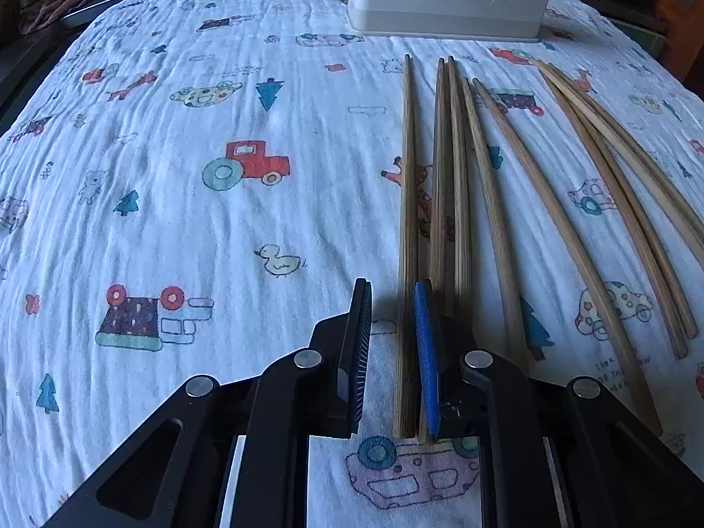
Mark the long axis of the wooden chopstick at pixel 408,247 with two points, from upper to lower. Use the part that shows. 408,54 and 404,438
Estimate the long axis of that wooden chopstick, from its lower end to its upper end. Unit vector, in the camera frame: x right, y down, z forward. [0.09, -0.88, 0.46]
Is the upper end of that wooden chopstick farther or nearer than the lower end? farther
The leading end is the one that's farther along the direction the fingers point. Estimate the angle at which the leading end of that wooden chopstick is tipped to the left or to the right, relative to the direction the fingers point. 2 degrees right
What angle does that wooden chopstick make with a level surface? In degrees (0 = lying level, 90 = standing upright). 2 degrees
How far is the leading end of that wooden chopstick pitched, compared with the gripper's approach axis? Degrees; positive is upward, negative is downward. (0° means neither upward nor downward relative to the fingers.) 37
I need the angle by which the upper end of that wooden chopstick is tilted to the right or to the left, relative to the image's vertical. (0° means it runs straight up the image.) 1 degree right
